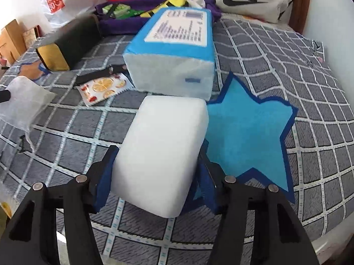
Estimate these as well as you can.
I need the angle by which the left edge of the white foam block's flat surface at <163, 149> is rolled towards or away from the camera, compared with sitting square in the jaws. Away by 13°.
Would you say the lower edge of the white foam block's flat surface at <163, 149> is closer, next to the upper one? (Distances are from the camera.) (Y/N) Y
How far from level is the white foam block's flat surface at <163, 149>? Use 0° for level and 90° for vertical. 8°.
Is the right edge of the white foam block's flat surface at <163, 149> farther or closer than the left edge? Closer.
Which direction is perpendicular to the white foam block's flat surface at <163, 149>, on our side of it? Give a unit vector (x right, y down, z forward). x=-0.11, y=-0.40, z=-0.91
